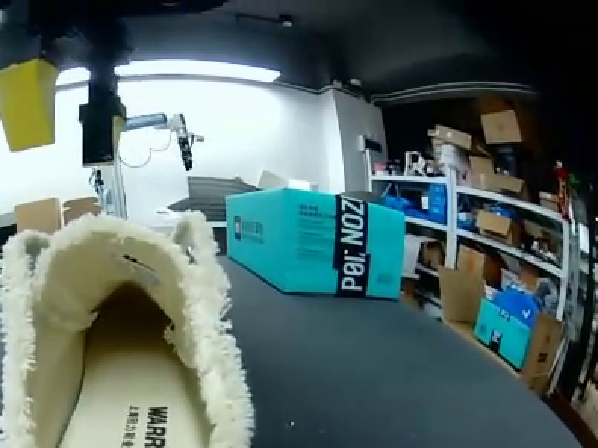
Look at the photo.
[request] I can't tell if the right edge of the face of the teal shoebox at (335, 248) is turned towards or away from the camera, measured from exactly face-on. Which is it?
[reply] Away
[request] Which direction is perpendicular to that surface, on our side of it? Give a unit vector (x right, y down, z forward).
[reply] (0.43, 0.07, -0.90)
